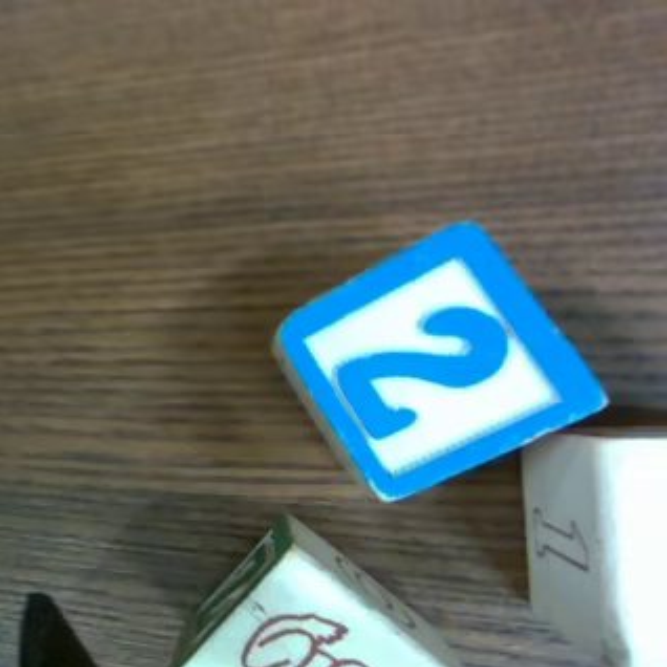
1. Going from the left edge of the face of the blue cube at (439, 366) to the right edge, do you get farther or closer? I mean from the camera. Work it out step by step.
Normal (right, down, forward): x=0.09, y=-0.07, z=-0.99
Result: farther
